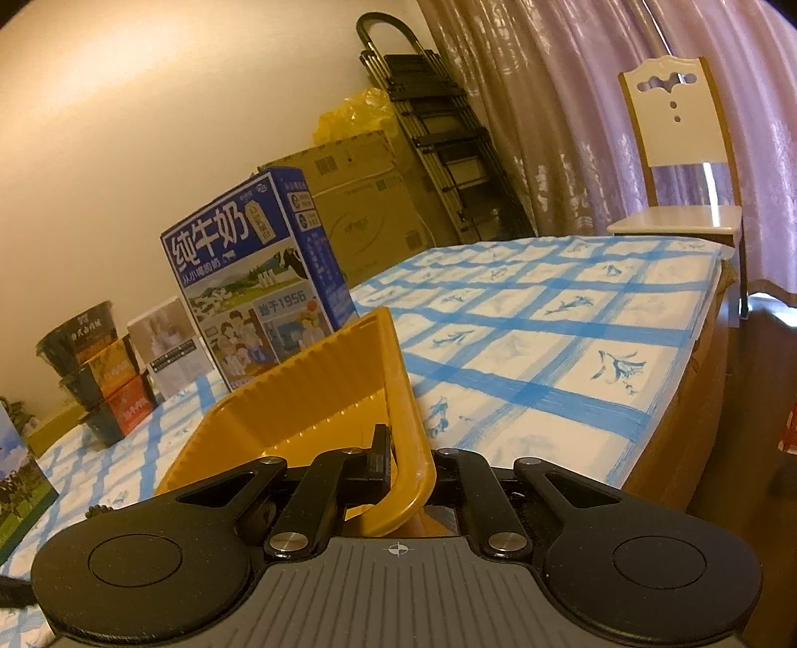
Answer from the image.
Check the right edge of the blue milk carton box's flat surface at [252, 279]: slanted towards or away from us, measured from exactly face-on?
Towards.
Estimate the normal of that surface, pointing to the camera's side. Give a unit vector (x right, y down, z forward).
(-0.15, 0.35, -0.92)
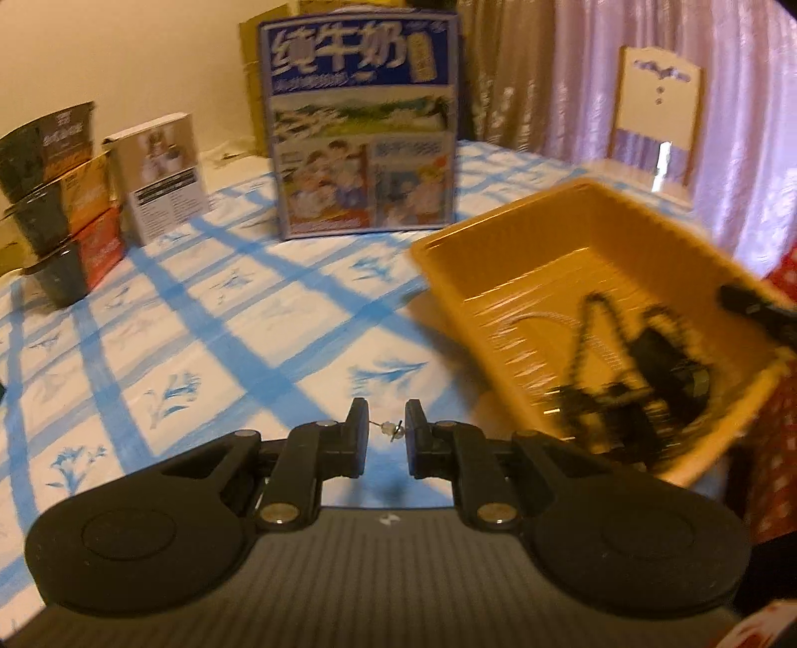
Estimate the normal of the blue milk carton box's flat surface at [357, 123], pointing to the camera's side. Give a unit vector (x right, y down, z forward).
(0.11, 0.61, -0.79)
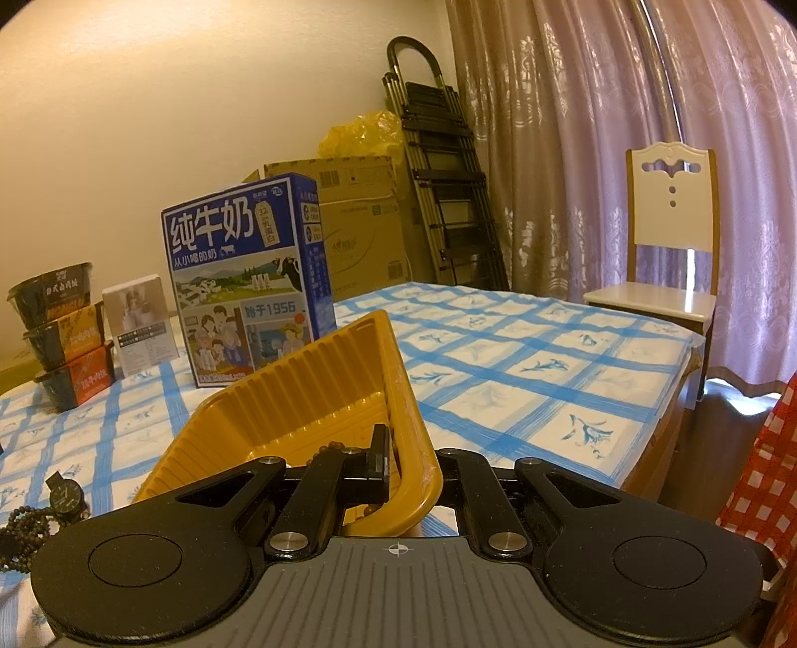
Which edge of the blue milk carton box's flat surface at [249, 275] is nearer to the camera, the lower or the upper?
Upper.
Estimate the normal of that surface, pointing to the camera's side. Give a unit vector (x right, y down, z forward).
(-0.10, 0.26, -0.96)
